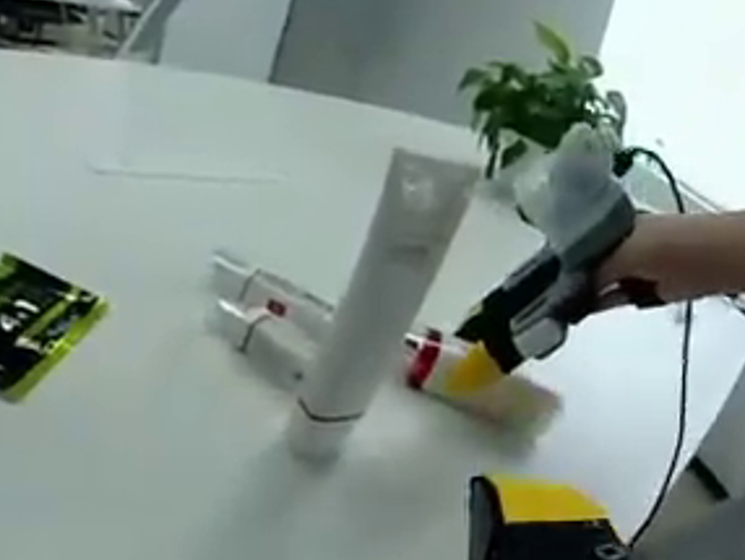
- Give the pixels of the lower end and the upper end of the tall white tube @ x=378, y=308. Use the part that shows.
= x=304, y=458 and x=440, y=152
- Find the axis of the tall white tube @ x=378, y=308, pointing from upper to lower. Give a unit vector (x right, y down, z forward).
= x=-0.36, y=0.84, z=0.41
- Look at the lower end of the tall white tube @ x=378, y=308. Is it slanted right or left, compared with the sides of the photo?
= left
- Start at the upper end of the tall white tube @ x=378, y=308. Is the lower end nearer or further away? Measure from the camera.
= further away
